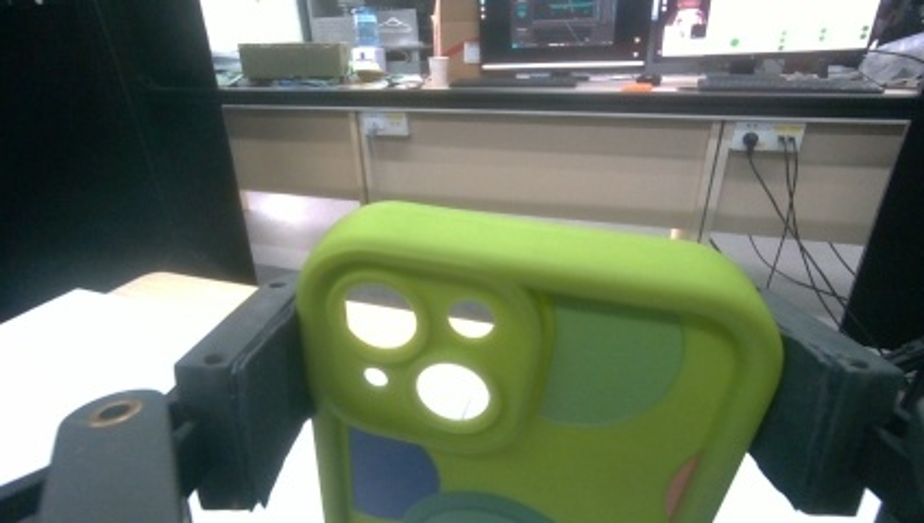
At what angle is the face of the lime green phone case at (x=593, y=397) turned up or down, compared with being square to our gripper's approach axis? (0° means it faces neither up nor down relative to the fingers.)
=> down by 3 deg
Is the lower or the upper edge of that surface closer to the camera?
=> the upper edge
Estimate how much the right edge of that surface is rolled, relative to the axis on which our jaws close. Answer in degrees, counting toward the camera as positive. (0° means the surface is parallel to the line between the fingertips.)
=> 9
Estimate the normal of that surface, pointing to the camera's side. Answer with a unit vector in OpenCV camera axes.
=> [-0.16, 0.35, -0.92]
